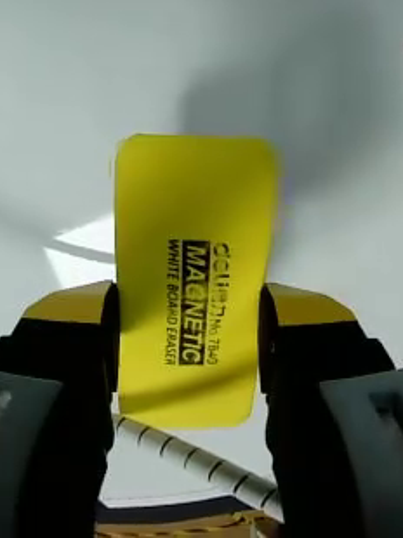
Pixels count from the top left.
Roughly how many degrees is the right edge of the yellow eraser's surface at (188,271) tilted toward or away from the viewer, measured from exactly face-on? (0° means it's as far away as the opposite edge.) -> 0 degrees
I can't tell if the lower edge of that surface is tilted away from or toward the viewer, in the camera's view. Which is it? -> away from the viewer
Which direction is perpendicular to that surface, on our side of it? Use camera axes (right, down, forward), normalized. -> (0.04, 0.34, -0.94)
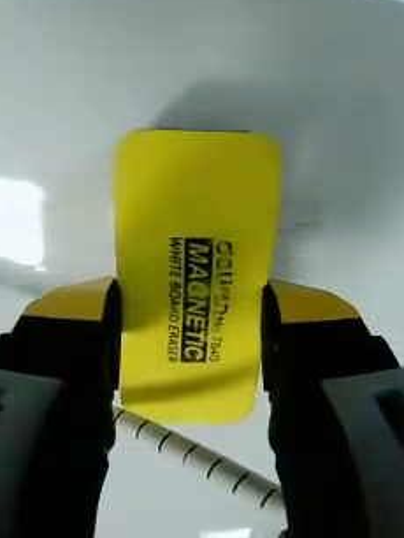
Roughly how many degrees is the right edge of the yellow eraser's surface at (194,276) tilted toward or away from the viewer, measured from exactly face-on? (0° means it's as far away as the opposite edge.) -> 2 degrees away from the viewer
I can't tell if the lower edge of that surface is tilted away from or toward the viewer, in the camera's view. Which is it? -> away from the viewer
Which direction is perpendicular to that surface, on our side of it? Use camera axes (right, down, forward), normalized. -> (0.05, 0.46, -0.88)
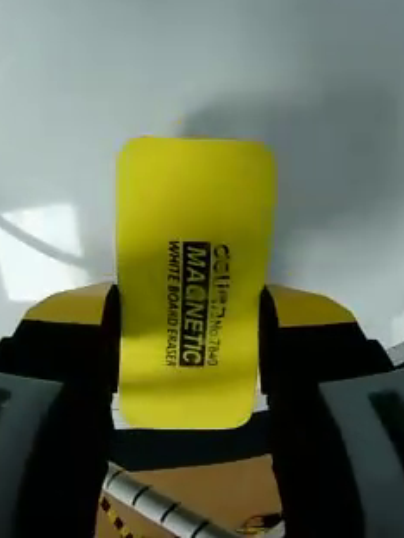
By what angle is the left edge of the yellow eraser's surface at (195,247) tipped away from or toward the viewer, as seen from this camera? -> 1 degree away from the viewer
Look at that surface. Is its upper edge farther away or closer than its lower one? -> closer
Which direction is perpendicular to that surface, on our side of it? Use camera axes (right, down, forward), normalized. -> (0.01, 0.21, -0.98)
